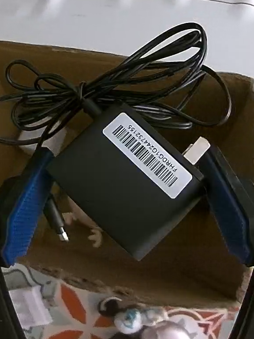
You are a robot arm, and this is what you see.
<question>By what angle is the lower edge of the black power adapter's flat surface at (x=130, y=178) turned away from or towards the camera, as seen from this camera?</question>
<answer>Towards by 3 deg</answer>
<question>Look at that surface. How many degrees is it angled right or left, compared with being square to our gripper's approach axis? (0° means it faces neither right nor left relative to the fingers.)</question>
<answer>0 deg</answer>
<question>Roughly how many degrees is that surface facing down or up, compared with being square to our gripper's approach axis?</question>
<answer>Up by 38 deg</answer>
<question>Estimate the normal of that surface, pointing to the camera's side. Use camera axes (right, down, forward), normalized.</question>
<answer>[0.01, -0.08, -1.00]</answer>
